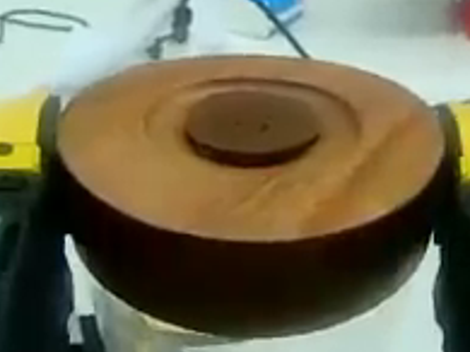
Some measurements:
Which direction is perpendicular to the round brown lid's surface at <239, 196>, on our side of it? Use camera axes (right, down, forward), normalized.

x=0.00, y=-0.71, z=-0.71

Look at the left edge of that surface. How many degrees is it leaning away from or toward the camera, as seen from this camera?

0°

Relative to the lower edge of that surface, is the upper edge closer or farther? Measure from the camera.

Farther

